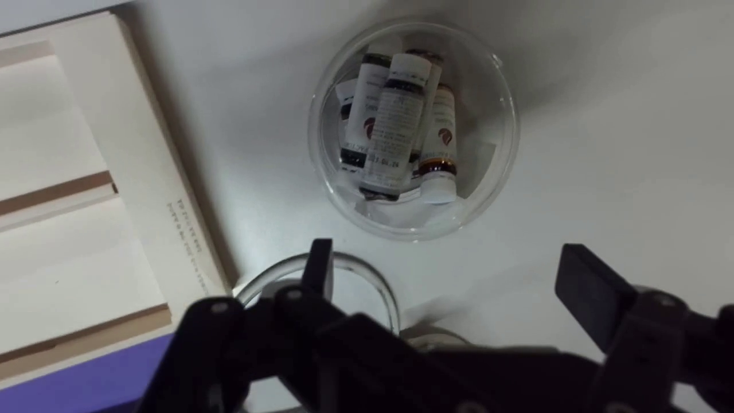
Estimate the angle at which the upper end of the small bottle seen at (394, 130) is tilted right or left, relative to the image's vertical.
right by 12°

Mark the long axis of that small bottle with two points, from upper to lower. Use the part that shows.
(410, 54) and (379, 201)

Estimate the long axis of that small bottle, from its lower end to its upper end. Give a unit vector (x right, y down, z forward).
[0.20, -0.97, -0.15]

